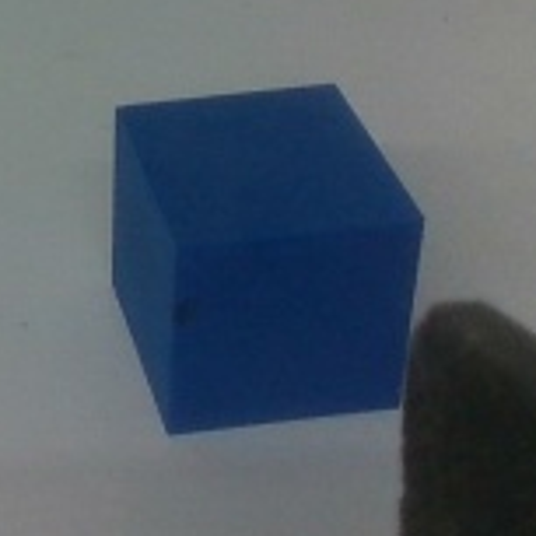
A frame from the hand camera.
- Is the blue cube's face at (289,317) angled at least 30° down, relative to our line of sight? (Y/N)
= Y
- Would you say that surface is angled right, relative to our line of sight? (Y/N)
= Y
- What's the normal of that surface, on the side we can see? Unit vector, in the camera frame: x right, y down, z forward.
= x=0.25, y=0.66, z=-0.70
